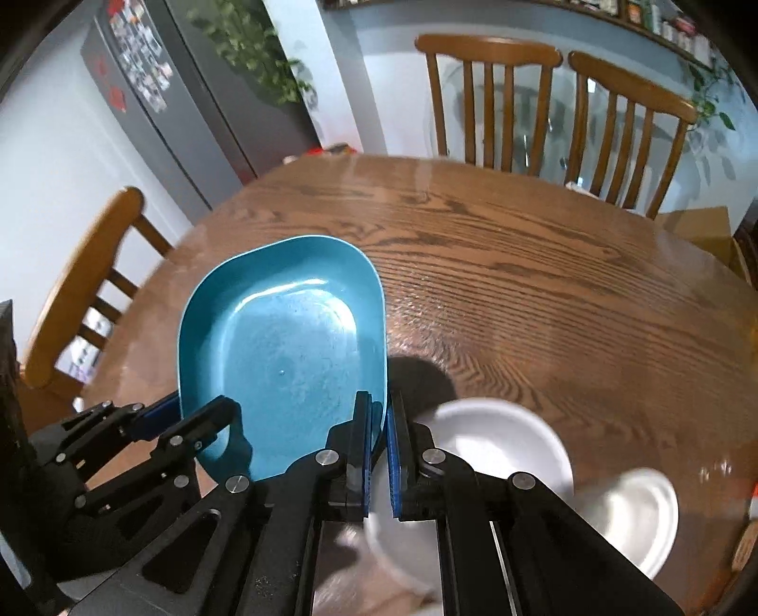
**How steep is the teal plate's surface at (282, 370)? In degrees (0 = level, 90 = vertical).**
7 degrees

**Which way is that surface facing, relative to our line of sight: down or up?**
Up

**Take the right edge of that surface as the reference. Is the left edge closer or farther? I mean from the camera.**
Farther

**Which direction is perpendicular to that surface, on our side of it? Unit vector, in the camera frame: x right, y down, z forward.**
(-0.14, -0.44, -0.89)

